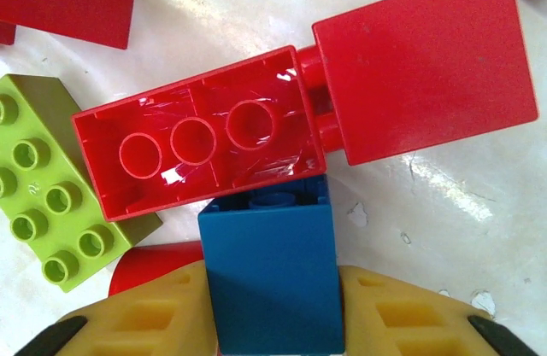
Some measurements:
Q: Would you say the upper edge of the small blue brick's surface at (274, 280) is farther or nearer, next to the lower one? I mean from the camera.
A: Nearer
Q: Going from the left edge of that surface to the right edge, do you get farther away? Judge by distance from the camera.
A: Nope
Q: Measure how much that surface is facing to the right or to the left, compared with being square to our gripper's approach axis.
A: 9° left
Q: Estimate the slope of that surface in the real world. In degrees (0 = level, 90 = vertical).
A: 2°
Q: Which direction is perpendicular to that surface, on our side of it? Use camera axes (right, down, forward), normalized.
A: x=-0.15, y=0.25, z=-0.96
